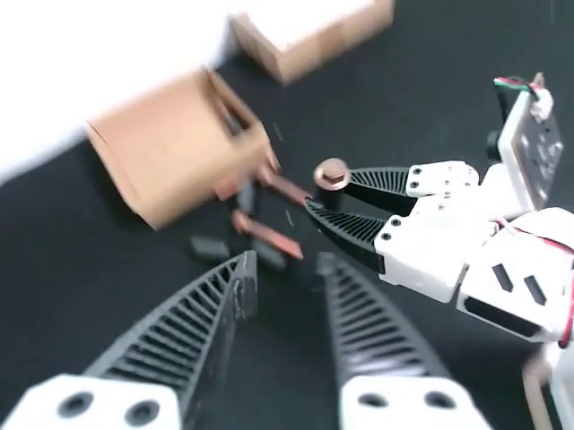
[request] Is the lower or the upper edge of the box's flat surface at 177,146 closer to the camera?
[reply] lower
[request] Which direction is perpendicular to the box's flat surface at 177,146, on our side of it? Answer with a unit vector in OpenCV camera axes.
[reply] x=-0.16, y=-0.44, z=-0.88
